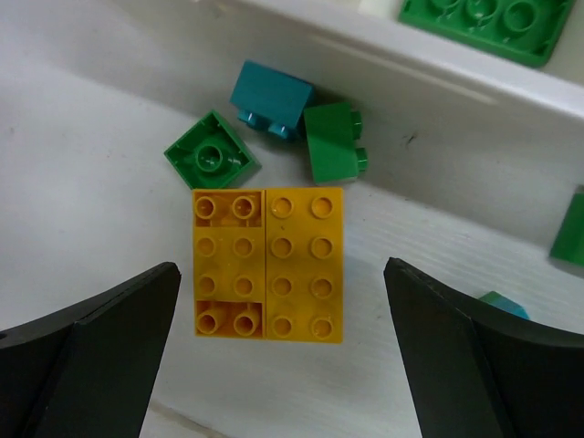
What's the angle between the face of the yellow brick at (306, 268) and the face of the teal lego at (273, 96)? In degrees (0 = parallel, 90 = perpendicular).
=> 6°
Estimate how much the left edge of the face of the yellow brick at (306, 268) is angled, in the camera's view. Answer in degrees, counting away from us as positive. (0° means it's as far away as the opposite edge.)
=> 5
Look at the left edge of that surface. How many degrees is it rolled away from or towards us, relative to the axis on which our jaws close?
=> Away from us by 7°
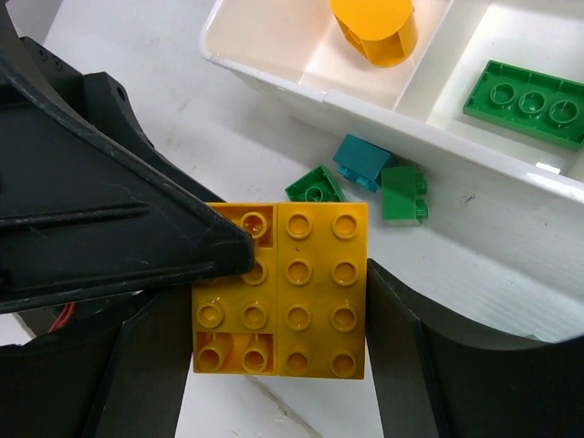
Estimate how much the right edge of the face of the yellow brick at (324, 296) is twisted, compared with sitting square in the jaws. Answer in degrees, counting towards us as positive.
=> 1
